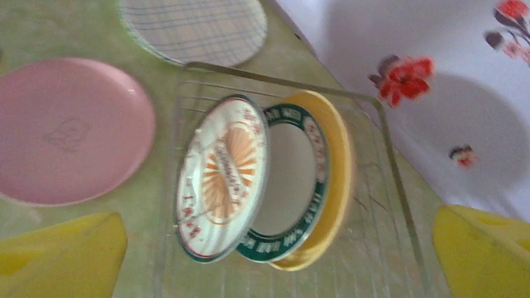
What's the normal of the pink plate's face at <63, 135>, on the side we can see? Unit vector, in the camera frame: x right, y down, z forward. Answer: x=0.35, y=-0.35, z=-0.87
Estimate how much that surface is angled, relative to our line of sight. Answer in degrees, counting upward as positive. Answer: 23
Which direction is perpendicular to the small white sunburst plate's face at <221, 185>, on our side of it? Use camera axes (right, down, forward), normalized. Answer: x=-0.75, y=-0.26, z=-0.61
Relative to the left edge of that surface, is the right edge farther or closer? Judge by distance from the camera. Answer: closer
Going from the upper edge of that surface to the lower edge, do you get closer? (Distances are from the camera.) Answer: yep
